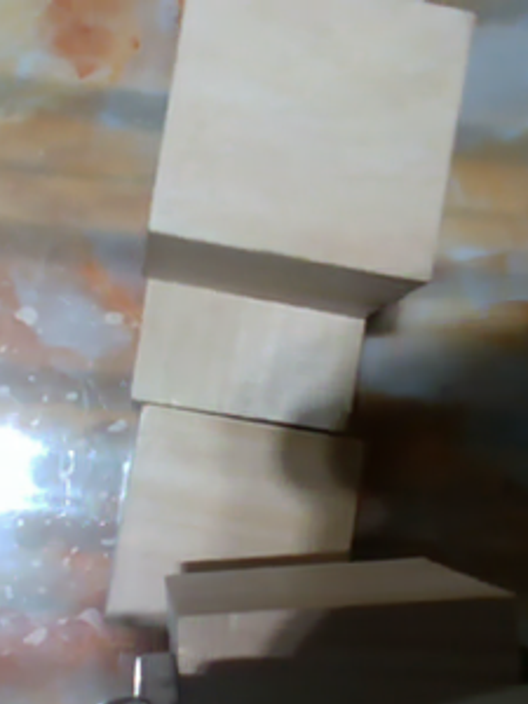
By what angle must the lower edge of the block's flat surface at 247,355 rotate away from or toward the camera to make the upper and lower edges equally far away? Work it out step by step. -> Normal (right, down, forward): x=0.16, y=-0.09, z=-0.98
Result: turn it 5 deg away from the camera
